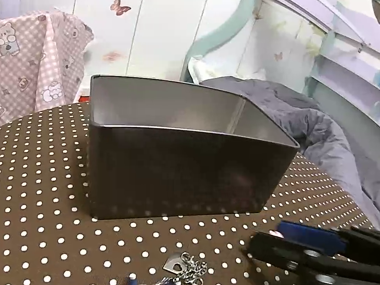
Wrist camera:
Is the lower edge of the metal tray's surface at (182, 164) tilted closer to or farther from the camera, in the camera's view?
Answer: Farther from the camera
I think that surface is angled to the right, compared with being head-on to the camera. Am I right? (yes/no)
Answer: Yes
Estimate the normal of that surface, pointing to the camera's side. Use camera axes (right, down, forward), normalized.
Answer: (0.31, 0.53, -0.79)
